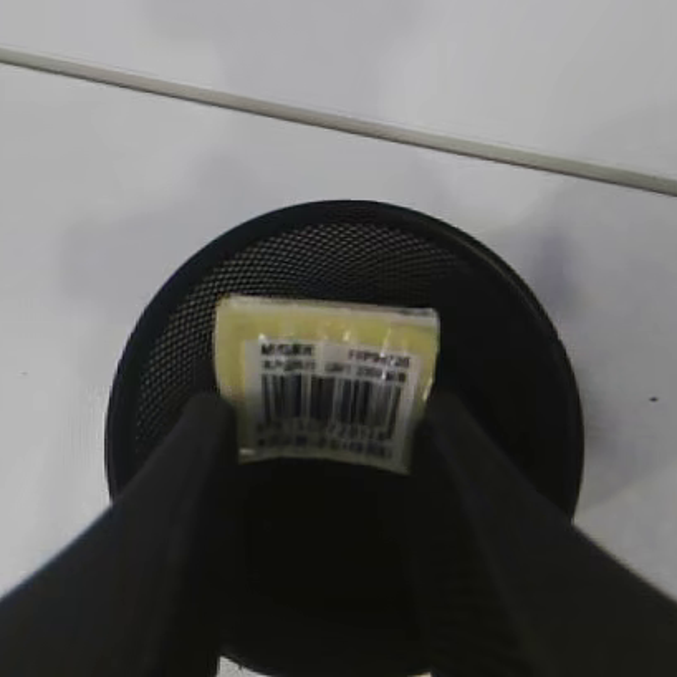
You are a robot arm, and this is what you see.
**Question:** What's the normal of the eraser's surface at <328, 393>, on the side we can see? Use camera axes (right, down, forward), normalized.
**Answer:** (-0.11, 0.36, -0.93)

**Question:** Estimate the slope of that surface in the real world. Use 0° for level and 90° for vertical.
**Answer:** 32 degrees

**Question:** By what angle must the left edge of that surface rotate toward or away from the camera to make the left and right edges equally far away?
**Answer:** turn it toward the camera by 7 degrees

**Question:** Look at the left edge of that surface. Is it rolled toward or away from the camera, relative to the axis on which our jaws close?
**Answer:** away

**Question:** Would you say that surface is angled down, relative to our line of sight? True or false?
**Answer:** true

